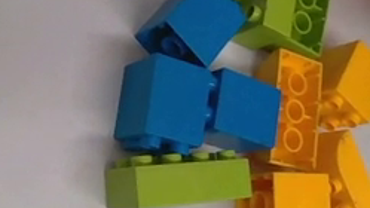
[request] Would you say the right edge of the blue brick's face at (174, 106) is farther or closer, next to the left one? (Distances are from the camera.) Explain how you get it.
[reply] Normal (right, down, forward): x=0.54, y=-0.13, z=-0.83
Result: farther
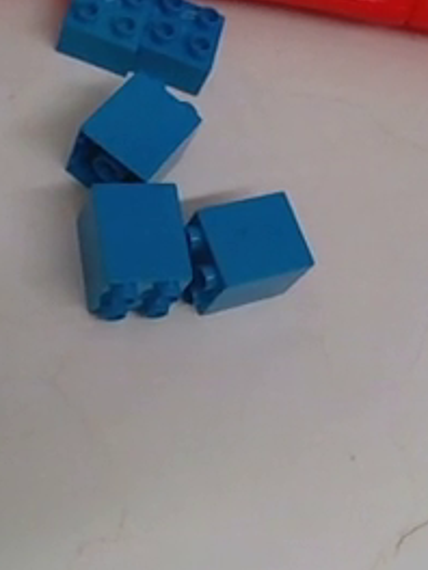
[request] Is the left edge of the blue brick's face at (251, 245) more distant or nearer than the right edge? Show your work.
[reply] Normal (right, down, forward): x=0.33, y=-0.34, z=-0.88
Result: nearer
